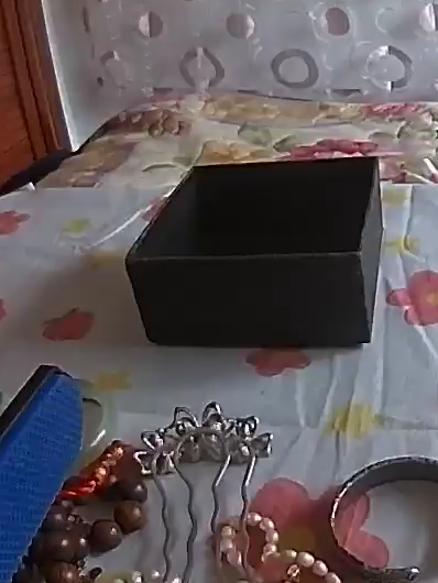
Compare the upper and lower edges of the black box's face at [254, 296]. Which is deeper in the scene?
Lower.
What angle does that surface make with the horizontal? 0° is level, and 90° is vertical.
90 degrees.
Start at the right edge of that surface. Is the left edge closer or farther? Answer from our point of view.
Farther.
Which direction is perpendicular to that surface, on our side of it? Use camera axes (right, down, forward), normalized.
[-0.27, 0.55, -0.79]
